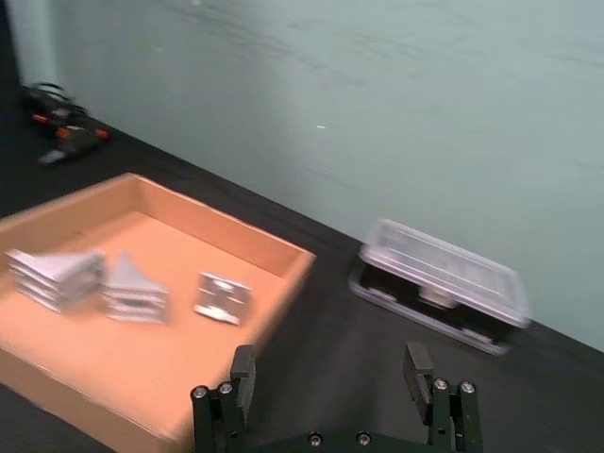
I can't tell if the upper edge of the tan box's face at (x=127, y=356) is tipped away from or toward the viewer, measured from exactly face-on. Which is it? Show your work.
Normal (right, down, forward): x=0.27, y=-0.82, z=-0.50
Result: away

